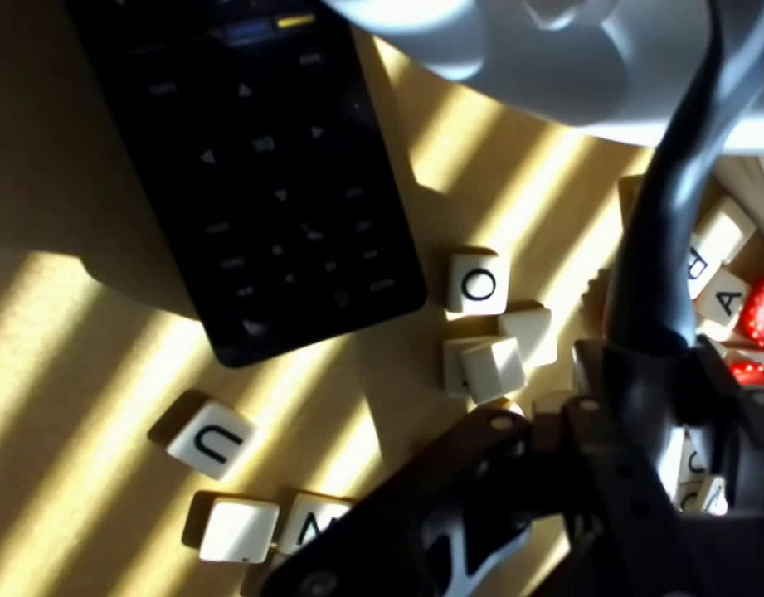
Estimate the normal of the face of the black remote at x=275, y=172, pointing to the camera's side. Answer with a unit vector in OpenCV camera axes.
x=0.12, y=0.20, z=-0.97
